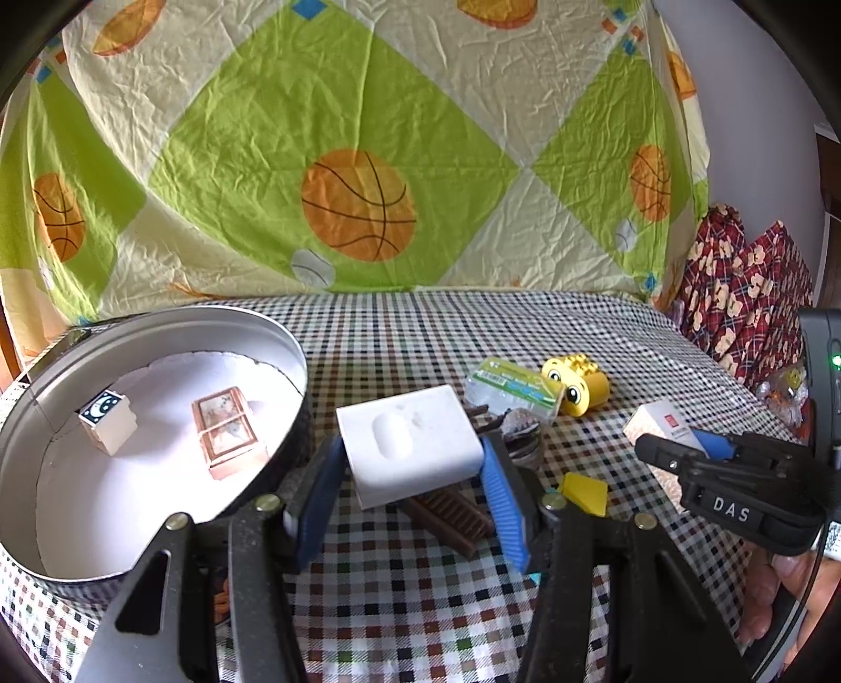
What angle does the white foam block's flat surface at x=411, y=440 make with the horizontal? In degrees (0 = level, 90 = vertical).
18°

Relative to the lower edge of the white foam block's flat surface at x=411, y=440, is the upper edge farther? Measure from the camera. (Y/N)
Y

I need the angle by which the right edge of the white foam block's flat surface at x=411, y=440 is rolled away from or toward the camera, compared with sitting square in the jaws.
Away by 2°

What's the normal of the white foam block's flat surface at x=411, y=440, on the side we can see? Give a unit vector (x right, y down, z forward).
x=0.08, y=-0.69, z=-0.71

